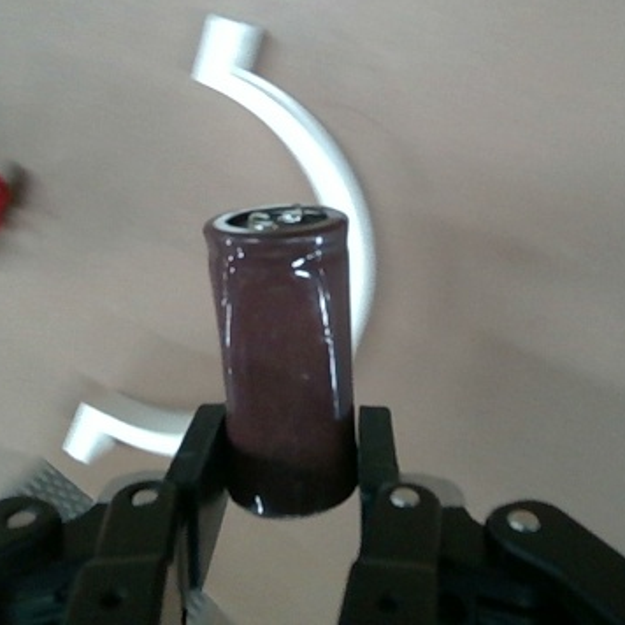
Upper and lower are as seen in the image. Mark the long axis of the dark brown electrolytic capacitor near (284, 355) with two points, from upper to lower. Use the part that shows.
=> (279, 206) and (291, 516)
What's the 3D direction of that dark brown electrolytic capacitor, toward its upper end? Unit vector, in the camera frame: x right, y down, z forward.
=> (-0.04, -0.97, -0.23)
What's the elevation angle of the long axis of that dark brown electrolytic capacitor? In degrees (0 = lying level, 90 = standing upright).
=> 5°
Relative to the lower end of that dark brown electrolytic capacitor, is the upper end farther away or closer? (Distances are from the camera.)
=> closer
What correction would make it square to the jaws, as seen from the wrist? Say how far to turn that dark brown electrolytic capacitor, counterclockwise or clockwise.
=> turn it 1° clockwise
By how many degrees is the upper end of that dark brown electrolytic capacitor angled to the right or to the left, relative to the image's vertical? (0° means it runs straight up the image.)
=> 2° to the left
